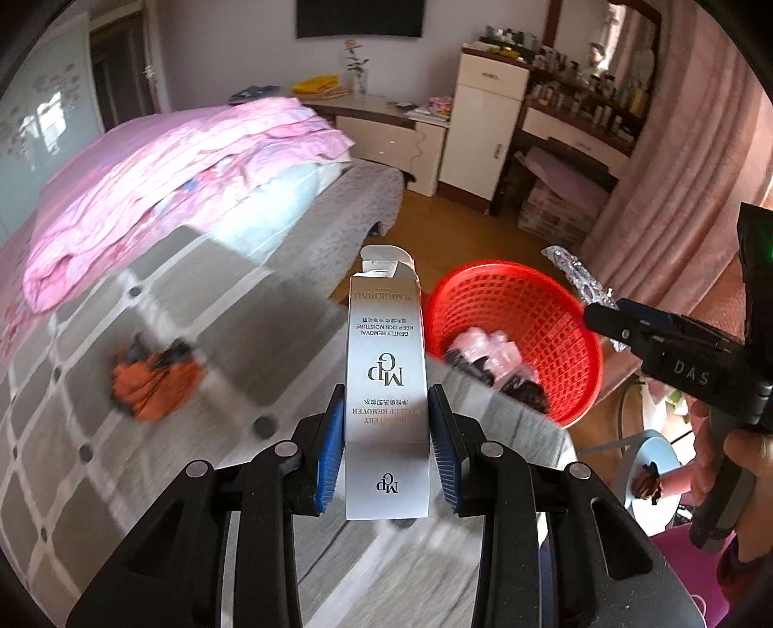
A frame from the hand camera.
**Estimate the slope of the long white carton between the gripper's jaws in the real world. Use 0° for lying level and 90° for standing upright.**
7 deg

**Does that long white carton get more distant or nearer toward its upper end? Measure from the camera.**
more distant

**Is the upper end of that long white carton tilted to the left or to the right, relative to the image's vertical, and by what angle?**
0 deg

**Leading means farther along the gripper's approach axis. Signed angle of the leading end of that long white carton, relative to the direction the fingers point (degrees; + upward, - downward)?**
45

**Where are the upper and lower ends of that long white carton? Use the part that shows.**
(x=386, y=246) and (x=388, y=520)

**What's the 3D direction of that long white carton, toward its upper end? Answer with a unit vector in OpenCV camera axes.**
[-0.01, -0.86, 0.51]

